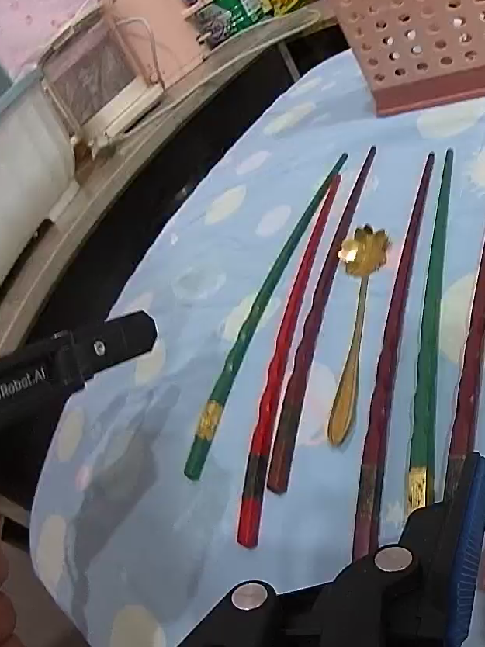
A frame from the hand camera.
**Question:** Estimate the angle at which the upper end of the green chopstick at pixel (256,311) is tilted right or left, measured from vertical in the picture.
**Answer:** right by 26 degrees

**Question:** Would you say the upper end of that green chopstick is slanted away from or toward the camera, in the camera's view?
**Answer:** away

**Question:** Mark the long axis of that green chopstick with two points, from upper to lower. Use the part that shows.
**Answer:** (346,154) and (189,479)

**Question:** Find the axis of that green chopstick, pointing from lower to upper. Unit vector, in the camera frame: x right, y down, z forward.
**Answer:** x=0.41, y=-0.81, z=0.41

